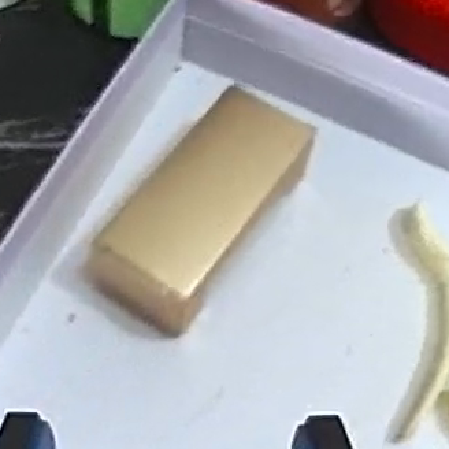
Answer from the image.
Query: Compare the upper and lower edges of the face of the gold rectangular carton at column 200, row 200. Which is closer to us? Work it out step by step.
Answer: Normal (right, down, forward): [0.09, -0.49, -0.87]
Result: The lower edge
